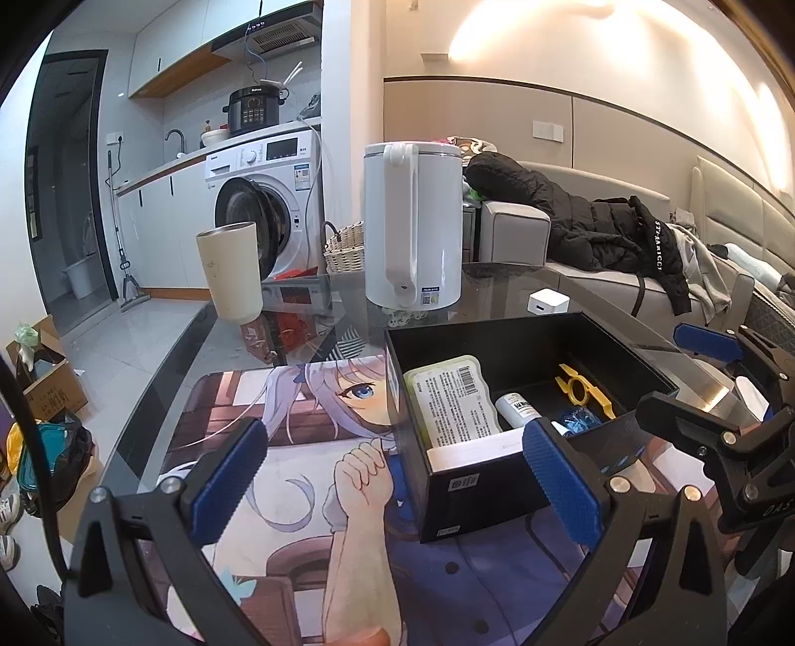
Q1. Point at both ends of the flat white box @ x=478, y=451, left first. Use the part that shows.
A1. x=428, y=462 and x=526, y=437

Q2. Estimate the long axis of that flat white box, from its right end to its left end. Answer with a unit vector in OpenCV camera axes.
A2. x=-0.97, y=0.07, z=-0.23

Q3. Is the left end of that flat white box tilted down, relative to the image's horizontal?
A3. yep

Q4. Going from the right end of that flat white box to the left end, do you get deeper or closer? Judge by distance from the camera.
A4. closer

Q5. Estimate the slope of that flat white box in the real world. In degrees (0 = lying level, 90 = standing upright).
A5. 2 degrees

